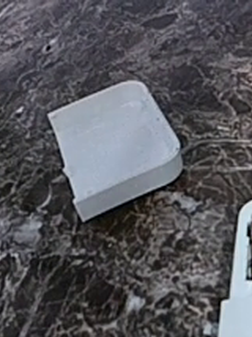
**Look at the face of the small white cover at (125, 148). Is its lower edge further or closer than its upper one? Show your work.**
Normal (right, down, forward): [-0.42, -0.66, -0.62]
Result: closer

